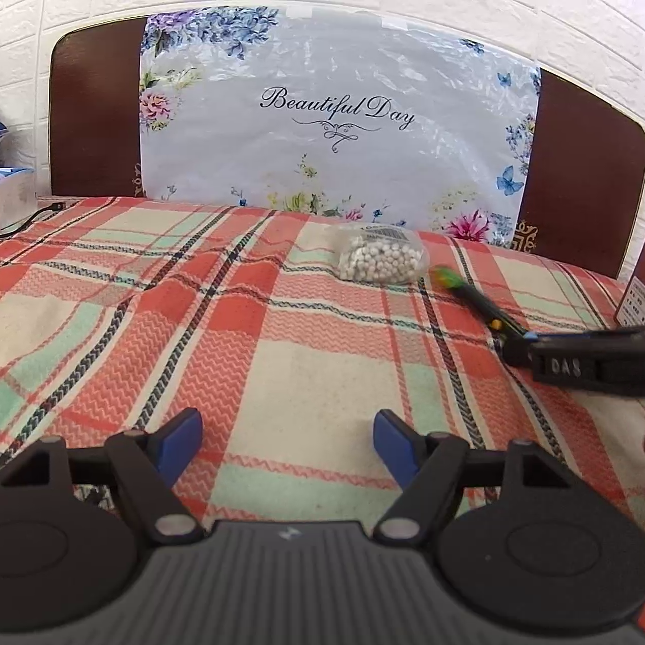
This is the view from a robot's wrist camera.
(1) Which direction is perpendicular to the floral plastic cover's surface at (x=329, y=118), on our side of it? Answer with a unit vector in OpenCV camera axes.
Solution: x=-0.06, y=0.50, z=-0.87
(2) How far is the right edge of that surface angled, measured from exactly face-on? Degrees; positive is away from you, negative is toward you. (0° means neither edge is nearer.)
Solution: -2
